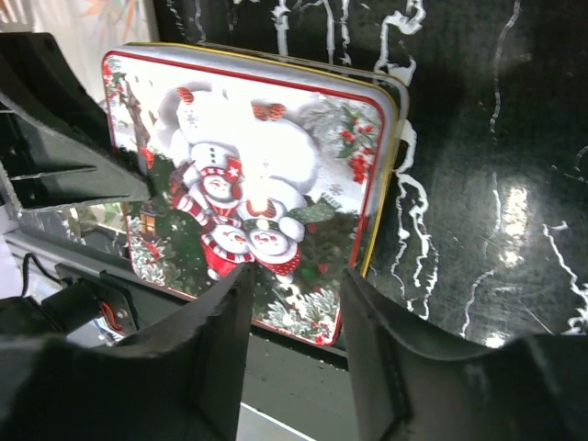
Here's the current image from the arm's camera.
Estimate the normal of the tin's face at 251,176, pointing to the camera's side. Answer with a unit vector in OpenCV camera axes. x=-0.41, y=0.42, z=-0.81
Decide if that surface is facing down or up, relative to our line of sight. Down
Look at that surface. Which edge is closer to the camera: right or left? Right
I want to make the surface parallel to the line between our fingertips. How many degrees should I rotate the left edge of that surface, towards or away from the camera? Turn it towards the camera by 24°
